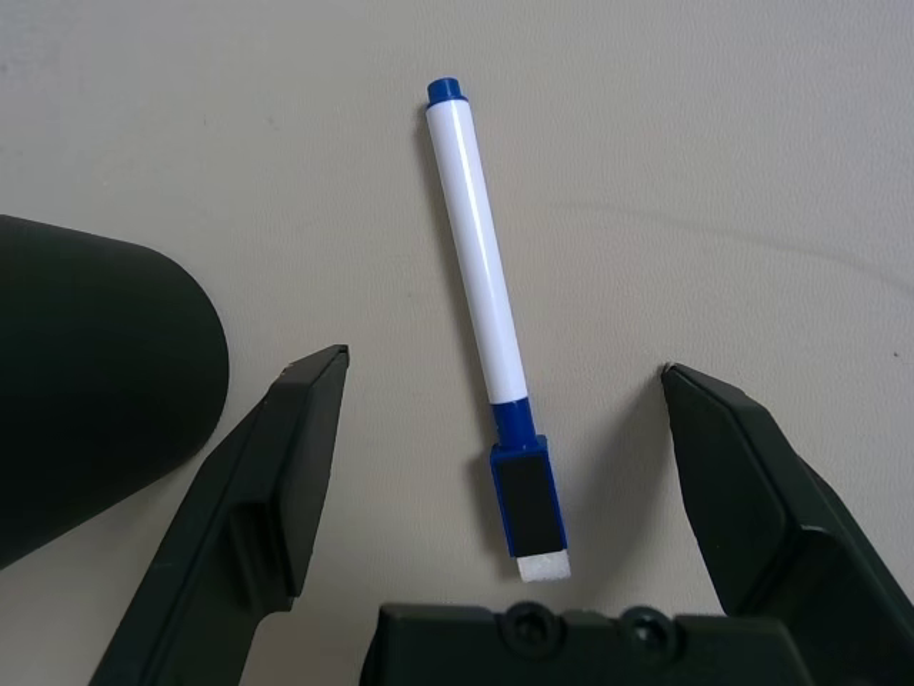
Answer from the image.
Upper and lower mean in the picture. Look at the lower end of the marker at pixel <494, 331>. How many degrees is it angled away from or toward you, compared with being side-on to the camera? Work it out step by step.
Ends: lower <545, 581>; upper <441, 78>
Axis, upper to lower (right, down, forward): (0.20, 0.98, 0.02)
Result: 1° away from me
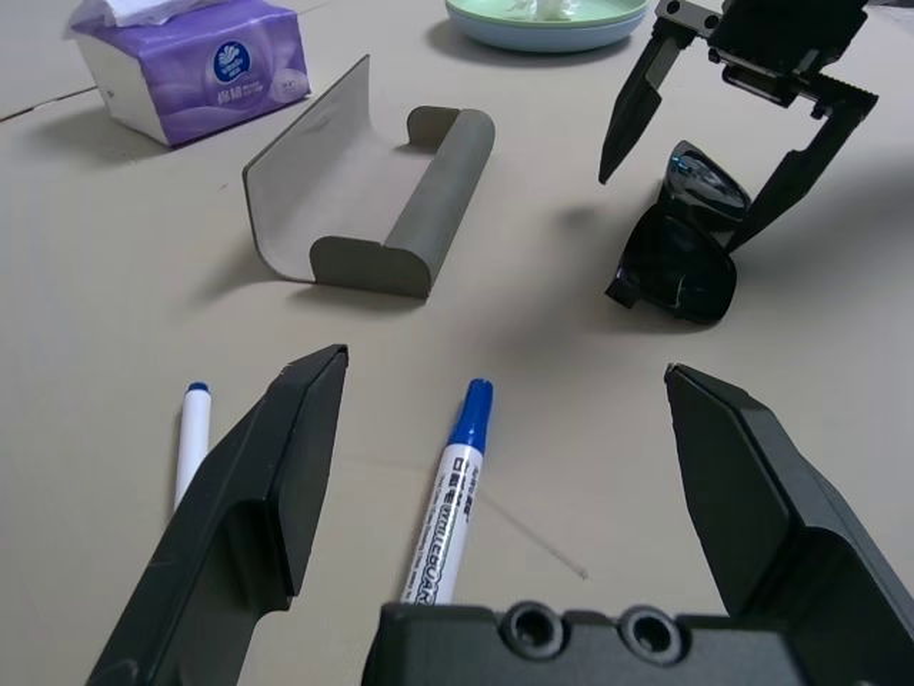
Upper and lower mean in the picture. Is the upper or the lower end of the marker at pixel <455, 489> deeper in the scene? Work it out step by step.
Ends: upper <484, 380>; lower <423, 607>
Axis, lower to upper (right, down, forward): (0.23, -0.69, 0.69)
Result: the upper end
